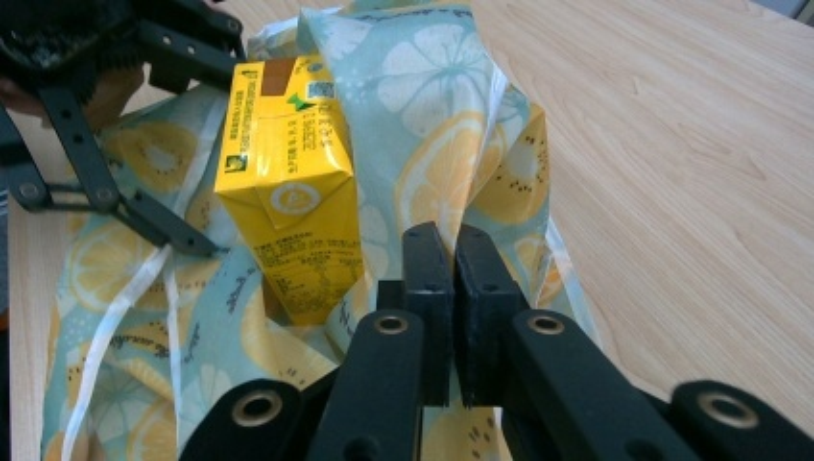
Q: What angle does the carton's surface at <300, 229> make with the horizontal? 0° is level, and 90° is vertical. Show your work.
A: Normal (right, down, forward): x=0.20, y=0.79, z=-0.58
Up: x=-0.03, y=-0.58, z=-0.81
Result: 90°
